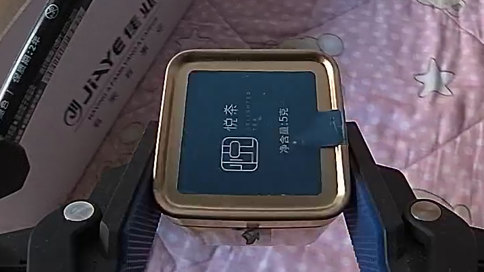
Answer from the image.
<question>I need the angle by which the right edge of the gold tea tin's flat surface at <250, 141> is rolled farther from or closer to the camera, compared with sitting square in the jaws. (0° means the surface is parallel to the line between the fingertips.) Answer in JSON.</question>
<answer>{"direction": "closer", "degrees": 3}</answer>
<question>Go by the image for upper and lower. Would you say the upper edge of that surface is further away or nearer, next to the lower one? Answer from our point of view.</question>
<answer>further away</answer>
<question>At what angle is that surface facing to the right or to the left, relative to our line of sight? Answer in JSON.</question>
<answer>{"direction": "left", "degrees": 2}</answer>
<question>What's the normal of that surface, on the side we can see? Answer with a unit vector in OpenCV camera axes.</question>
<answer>x=-0.06, y=-0.37, z=-0.93</answer>
